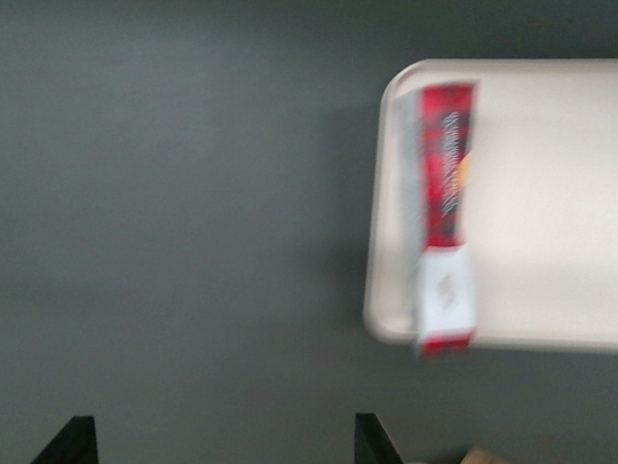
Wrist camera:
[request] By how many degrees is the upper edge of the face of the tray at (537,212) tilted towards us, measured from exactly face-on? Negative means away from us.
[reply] 8
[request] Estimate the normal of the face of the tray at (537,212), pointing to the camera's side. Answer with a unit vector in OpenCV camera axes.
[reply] (0.05, 0.15, -0.99)
